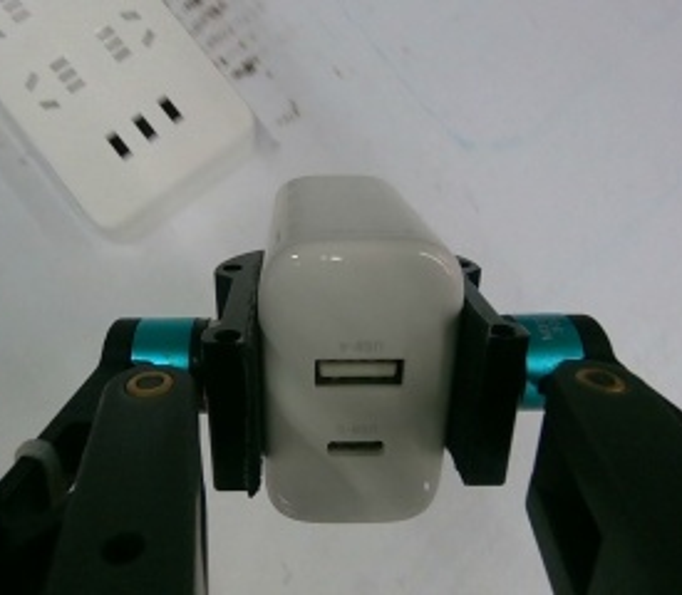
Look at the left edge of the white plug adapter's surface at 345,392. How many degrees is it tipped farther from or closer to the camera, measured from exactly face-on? Closer by 7°
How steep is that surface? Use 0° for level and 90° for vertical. 27°
